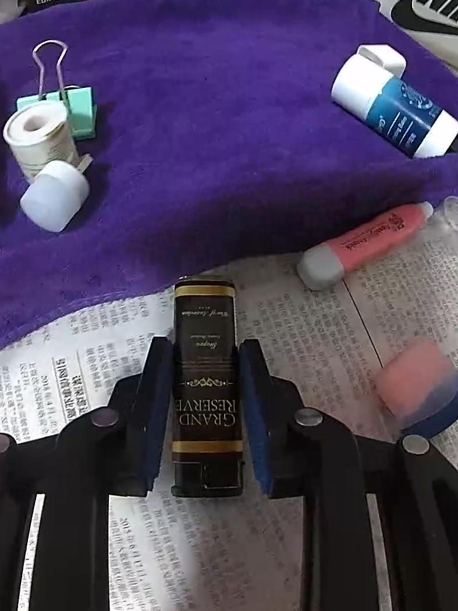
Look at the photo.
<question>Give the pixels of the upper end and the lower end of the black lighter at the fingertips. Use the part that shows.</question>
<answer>(206, 277) and (208, 498)</answer>
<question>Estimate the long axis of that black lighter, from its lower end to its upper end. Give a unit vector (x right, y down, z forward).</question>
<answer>[-0.03, -0.93, 0.36]</answer>
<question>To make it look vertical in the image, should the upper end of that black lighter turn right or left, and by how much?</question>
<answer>0°</answer>
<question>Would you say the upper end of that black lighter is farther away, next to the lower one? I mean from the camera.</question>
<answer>yes</answer>
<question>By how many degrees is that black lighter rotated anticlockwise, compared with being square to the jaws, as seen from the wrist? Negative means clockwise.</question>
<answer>0</answer>
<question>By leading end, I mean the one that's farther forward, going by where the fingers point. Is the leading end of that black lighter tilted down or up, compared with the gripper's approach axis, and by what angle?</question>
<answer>up by 46°</answer>
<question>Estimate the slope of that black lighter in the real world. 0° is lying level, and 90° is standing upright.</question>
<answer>2°</answer>
